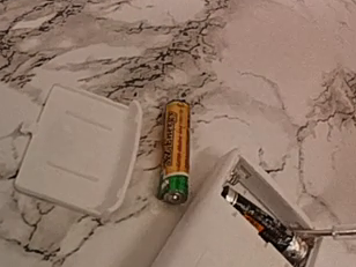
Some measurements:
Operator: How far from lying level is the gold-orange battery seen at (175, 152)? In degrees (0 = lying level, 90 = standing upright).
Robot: 1 degree.
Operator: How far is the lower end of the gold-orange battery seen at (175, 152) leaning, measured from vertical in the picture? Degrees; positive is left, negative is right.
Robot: 0
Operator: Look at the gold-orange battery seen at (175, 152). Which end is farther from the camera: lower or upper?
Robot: Upper.
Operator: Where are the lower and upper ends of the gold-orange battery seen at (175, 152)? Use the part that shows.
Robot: (174, 203) and (175, 101)
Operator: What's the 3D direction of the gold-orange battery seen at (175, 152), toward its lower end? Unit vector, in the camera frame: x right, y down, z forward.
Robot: [-0.01, 0.79, -0.62]
